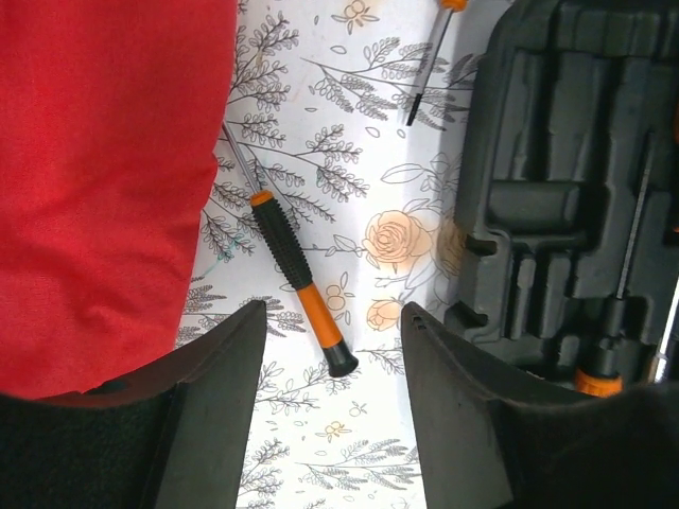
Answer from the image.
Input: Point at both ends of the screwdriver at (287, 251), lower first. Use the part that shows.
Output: (347, 374) and (224, 122)
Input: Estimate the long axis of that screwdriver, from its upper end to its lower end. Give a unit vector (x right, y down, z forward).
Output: x=0.40, y=0.88, z=0.24
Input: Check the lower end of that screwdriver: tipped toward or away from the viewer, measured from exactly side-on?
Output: Away from the viewer
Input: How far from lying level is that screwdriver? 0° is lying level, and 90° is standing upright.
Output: 3 degrees
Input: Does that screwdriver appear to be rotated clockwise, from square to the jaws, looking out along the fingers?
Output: No
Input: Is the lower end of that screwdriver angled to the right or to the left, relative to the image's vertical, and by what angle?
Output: To the right by 26 degrees
